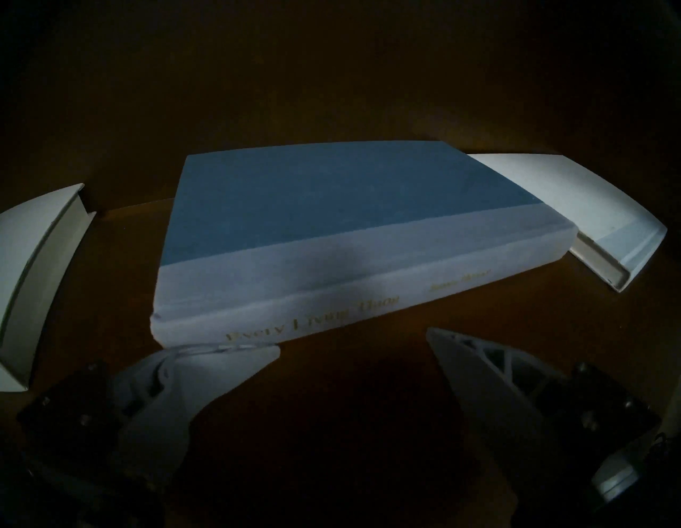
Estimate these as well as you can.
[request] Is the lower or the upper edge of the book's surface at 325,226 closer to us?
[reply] lower
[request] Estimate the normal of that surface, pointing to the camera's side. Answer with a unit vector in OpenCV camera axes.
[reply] [0.08, -0.72, -0.69]
